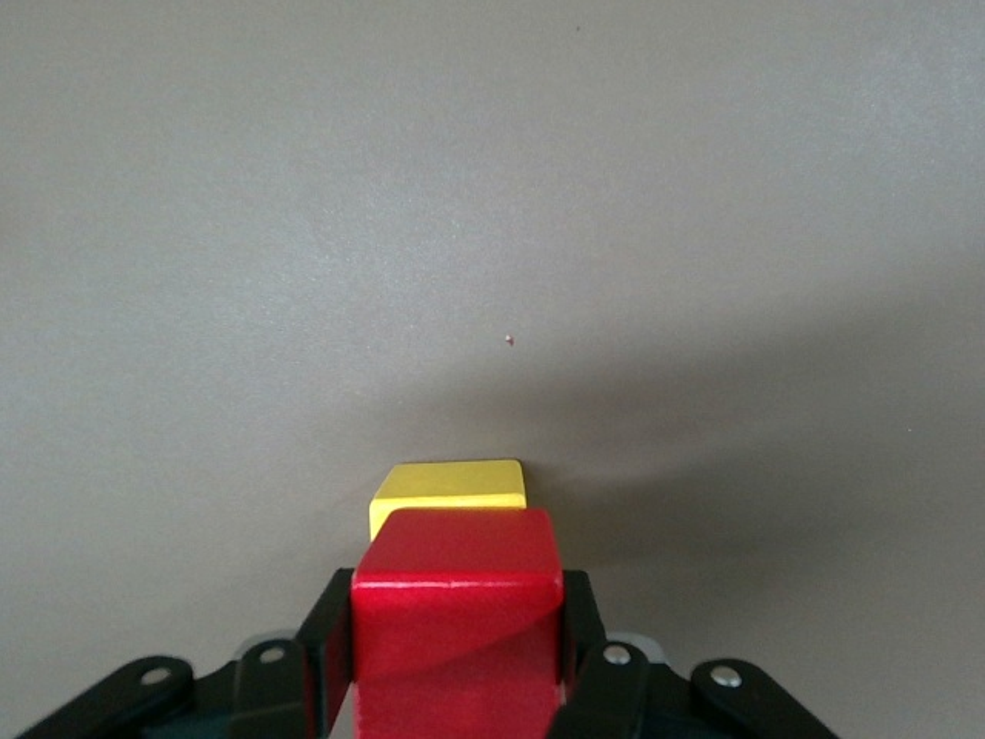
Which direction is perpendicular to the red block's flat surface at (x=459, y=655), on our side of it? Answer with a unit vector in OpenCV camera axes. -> x=0.00, y=0.14, z=-0.99
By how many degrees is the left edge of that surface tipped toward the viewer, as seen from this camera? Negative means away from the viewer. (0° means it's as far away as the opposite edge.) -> -3
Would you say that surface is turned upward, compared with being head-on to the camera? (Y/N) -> N
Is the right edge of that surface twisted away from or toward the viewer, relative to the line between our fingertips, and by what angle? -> 0°
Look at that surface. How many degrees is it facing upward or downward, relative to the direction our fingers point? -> 4° down
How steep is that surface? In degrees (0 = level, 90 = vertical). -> 3°
